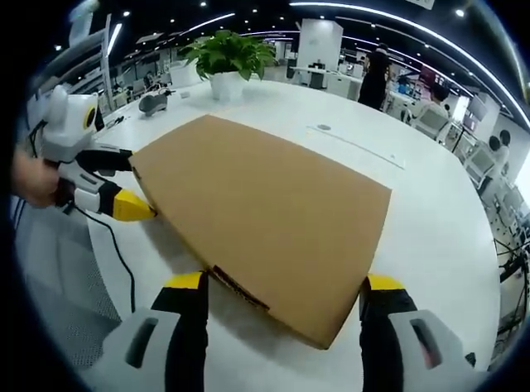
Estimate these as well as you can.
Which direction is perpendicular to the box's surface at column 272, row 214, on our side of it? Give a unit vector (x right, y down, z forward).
(-0.02, -0.66, -0.75)
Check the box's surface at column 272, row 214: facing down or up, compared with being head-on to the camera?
Up.
